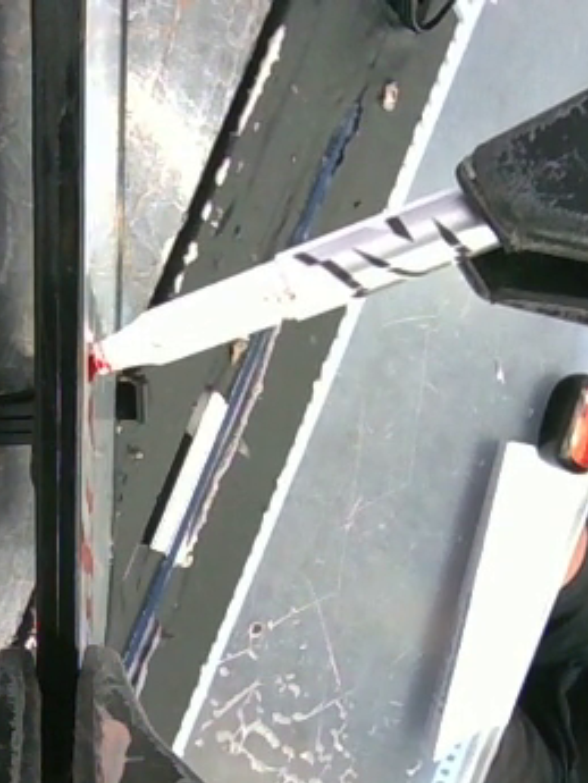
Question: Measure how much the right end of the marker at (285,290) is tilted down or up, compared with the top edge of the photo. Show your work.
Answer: Ends: right (490,212); left (100,360)
Result: 21 degrees up

